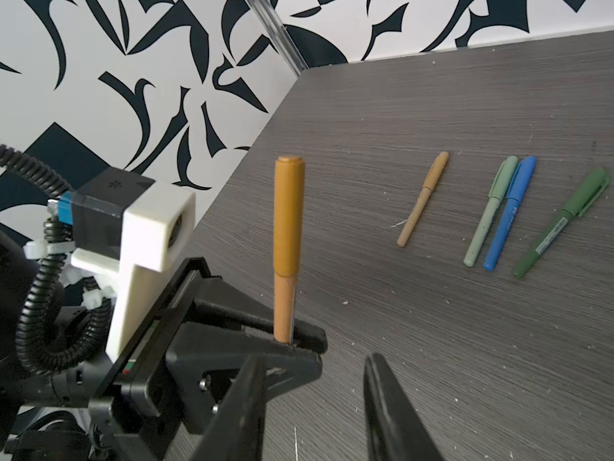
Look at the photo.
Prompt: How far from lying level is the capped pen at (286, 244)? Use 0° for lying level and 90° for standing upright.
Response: 52 degrees

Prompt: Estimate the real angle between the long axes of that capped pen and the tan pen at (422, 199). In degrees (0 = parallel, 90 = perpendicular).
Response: 54 degrees

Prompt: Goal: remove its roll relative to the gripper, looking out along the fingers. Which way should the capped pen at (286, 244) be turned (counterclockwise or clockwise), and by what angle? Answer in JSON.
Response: {"turn": "CCW", "degrees": 5}

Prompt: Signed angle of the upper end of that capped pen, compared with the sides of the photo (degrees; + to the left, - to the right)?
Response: -3

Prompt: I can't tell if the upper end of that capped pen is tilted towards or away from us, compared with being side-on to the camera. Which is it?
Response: Towards

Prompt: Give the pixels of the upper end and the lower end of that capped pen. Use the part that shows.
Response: (291, 156) and (282, 342)

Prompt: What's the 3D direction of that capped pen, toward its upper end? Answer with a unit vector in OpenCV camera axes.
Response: [0.07, -0.79, -0.61]

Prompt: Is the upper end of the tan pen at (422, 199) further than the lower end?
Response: Yes

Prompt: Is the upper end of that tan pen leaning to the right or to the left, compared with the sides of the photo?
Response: Right

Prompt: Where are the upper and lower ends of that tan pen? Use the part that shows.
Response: (445, 151) and (399, 247)

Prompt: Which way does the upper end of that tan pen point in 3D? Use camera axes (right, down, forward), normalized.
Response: [0.52, -0.84, 0.17]

